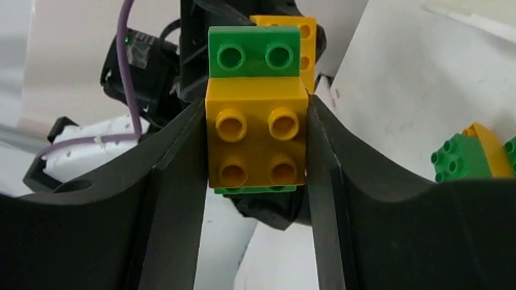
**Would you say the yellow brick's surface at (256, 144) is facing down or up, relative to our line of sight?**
Down.

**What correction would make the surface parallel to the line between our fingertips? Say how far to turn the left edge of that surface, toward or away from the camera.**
Turn it 5° away from the camera.

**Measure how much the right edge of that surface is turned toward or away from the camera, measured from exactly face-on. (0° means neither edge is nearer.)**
3° away from the camera.

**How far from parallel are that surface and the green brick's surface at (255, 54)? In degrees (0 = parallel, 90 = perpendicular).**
3°.

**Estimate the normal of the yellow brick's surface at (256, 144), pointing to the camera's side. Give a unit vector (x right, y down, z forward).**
x=0.05, y=0.42, z=-0.91

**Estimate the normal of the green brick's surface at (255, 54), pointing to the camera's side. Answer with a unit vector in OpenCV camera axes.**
x=0.05, y=0.37, z=-0.93

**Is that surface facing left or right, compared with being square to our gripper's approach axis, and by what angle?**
7° right.

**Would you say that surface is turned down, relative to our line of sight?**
Yep.

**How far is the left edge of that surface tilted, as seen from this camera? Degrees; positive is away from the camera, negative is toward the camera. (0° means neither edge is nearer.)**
-2

